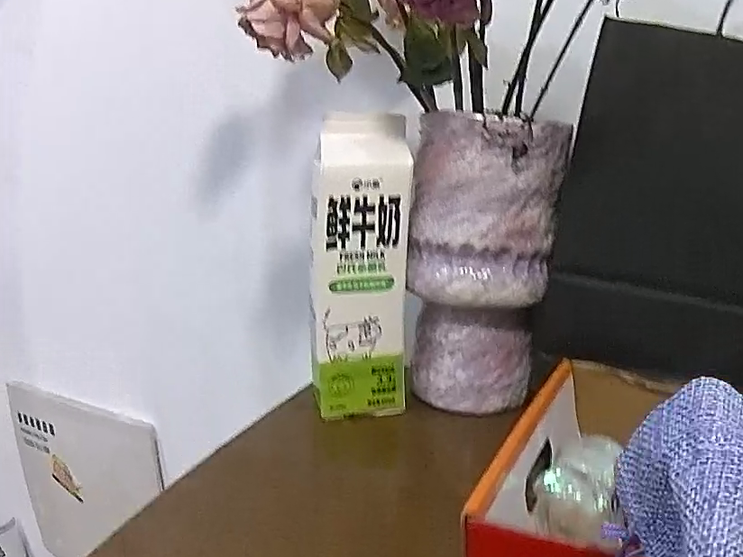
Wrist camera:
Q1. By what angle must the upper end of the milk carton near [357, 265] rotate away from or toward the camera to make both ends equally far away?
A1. Turn it away from the camera by 10°.

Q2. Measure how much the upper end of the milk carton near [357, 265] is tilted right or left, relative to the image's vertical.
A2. Right by 1°.

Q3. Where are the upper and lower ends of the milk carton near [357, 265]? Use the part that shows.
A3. [367, 114] and [360, 416]

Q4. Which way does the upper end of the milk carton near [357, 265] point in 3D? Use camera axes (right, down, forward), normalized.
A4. x=0.00, y=-0.98, z=-0.19

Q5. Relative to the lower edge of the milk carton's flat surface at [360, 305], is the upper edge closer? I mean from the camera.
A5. Yes.

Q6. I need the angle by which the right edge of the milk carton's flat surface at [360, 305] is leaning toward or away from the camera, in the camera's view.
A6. Away by 9°.

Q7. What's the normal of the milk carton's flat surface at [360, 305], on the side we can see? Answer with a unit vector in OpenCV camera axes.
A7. x=0.16, y=0.20, z=-0.97

